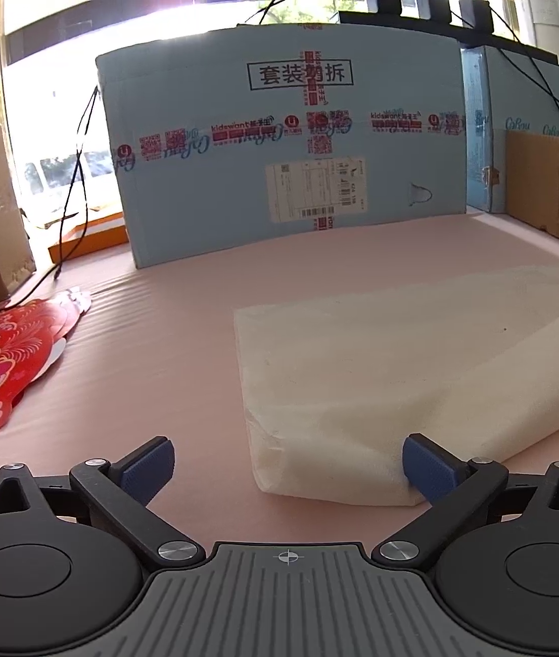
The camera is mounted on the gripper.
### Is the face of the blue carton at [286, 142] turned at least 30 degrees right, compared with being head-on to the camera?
No.

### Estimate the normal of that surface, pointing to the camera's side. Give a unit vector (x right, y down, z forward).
x=0.22, y=0.43, z=-0.87

